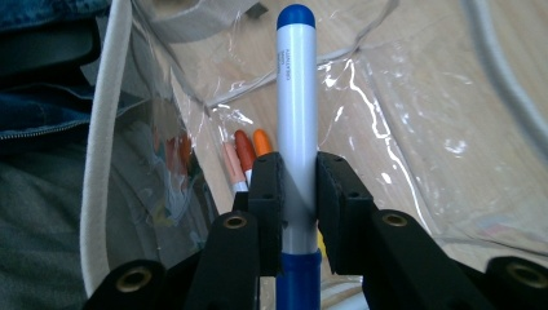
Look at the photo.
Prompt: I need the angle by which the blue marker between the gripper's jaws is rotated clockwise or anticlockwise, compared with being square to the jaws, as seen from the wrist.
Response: 1 deg anticlockwise

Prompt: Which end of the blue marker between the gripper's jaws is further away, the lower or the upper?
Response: The upper end

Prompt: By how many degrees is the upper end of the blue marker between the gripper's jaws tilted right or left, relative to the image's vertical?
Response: 1 deg left

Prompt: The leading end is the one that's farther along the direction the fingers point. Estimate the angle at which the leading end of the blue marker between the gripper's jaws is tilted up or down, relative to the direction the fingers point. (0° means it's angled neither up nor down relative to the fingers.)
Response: 64 deg up

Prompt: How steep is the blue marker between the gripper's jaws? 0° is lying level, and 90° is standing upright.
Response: 2 deg

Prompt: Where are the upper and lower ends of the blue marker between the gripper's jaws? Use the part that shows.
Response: column 296, row 5 and column 302, row 309

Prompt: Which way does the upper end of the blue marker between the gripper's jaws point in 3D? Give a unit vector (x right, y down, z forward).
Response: x=0.00, y=-0.99, z=0.14

